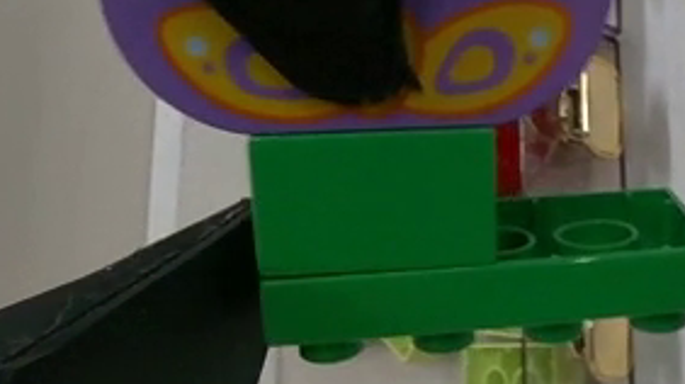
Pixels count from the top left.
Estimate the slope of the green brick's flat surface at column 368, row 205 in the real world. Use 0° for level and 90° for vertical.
51°
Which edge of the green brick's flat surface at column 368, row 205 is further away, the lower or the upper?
The lower edge
